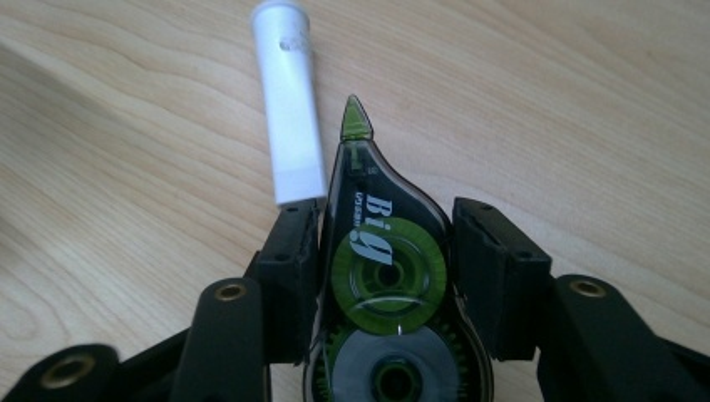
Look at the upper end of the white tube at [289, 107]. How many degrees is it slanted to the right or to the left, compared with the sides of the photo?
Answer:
to the left by 8°
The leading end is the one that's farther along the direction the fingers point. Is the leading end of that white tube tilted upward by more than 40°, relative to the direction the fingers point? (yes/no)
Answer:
yes
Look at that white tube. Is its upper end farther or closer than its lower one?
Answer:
farther
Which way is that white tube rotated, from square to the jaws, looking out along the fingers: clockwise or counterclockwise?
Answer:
counterclockwise
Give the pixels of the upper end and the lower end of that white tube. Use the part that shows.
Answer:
[274, 0] and [302, 202]
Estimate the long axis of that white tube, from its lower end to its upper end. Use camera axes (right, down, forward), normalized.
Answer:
[-0.17, -0.94, 0.29]
